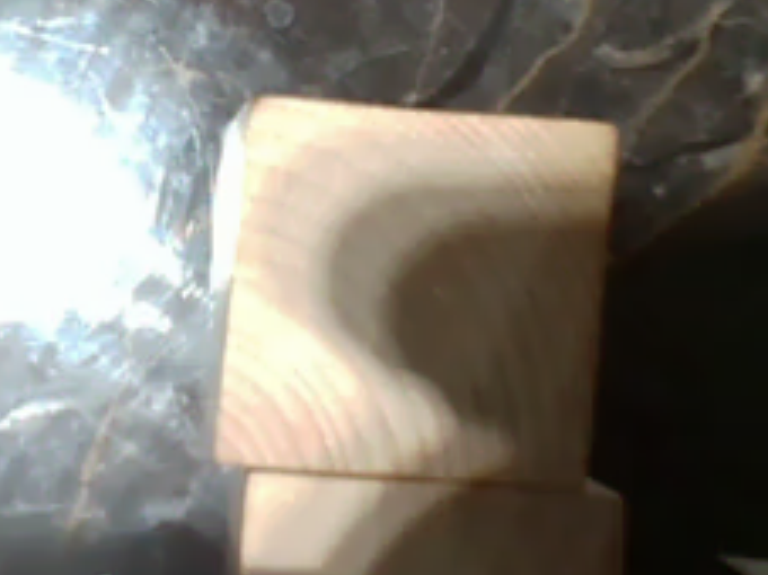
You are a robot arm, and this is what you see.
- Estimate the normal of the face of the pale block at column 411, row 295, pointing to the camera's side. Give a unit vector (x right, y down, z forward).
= [0.12, 0.03, -0.99]
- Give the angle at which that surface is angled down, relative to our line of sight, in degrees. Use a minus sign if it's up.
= 2
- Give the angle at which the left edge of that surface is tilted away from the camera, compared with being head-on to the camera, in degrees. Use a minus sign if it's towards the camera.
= -8
